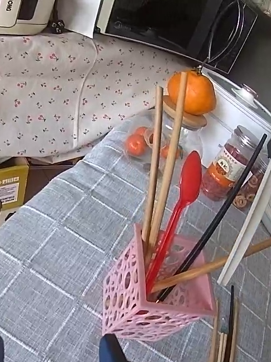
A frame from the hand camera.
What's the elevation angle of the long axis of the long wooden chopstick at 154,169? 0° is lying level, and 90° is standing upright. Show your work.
Ends: upper 159,84; lower 141,253
Axis, lower to upper (right, down, forward): [0.12, -0.97, -0.19]
Up: [0.40, -0.70, -0.59]
Result: 58°.

